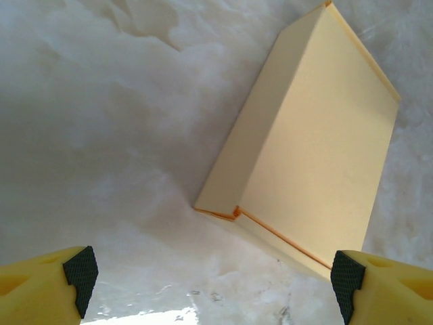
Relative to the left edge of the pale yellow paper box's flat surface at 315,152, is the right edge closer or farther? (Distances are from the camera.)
farther
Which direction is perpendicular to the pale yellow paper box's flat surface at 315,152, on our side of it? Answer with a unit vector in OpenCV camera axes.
(0.52, -0.06, -0.85)
